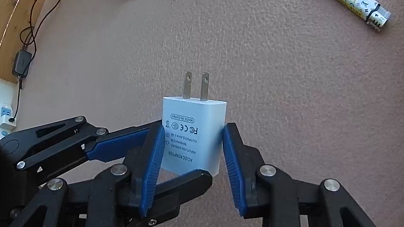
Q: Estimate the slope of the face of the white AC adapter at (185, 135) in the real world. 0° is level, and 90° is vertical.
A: 13 degrees
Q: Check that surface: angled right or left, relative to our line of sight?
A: left
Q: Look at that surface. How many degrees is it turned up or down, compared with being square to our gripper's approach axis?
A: 19 degrees up
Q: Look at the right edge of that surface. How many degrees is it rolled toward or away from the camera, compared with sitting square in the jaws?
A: 30 degrees toward
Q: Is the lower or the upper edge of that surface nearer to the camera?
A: upper
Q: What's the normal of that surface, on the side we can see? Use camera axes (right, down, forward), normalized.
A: [-0.46, 0.10, -0.88]
